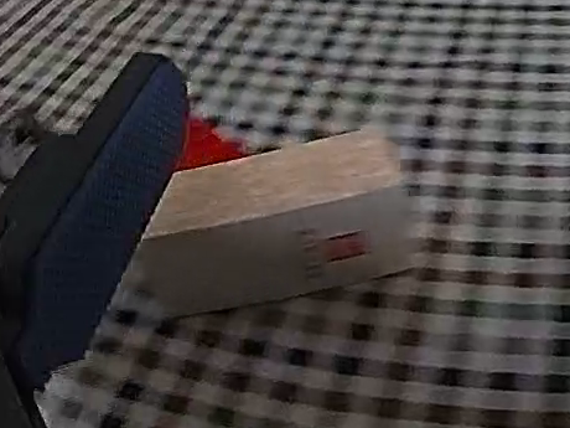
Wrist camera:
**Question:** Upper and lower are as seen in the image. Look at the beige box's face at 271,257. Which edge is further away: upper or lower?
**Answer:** lower

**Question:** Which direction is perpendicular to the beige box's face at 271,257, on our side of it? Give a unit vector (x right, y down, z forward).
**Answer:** [0.12, 0.68, -0.72]

